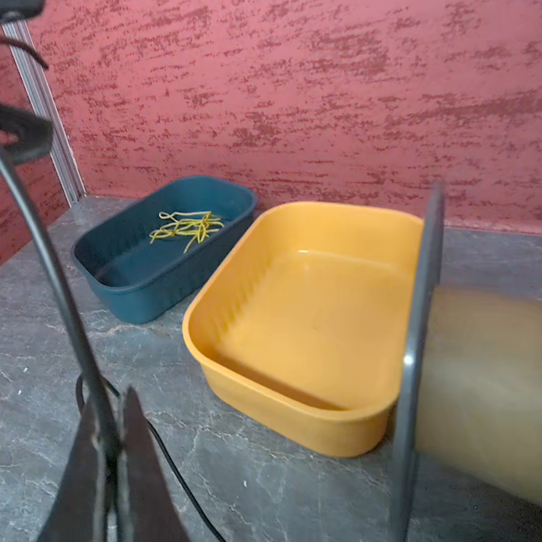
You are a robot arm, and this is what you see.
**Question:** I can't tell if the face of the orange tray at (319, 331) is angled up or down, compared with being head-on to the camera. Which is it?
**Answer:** up

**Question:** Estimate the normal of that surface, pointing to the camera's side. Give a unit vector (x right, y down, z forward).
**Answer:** [-0.10, -0.76, -0.64]

